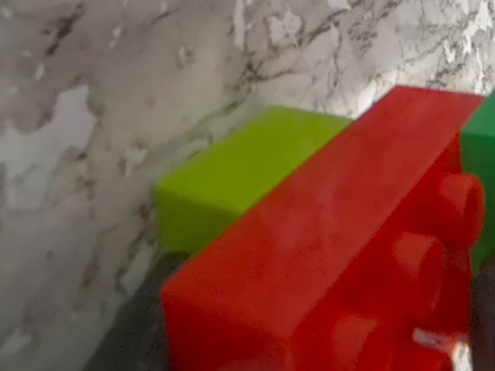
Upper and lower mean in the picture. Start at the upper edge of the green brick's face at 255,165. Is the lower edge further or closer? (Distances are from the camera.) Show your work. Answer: Normal (right, down, forward): (-0.09, -0.86, -0.50)
Result: closer
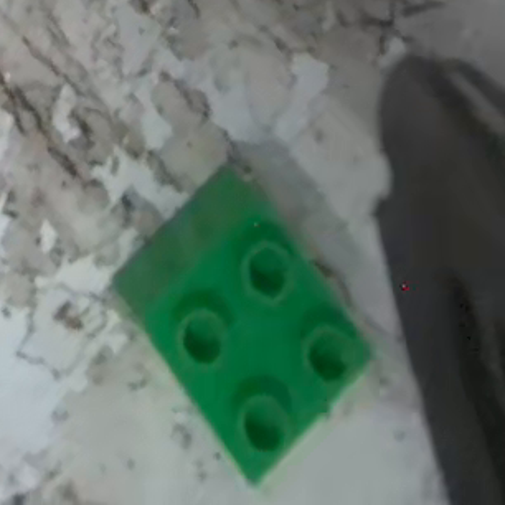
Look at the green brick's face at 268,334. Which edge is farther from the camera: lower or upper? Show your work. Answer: Normal (right, down, forward): (0.27, 0.23, -0.94)
Result: lower
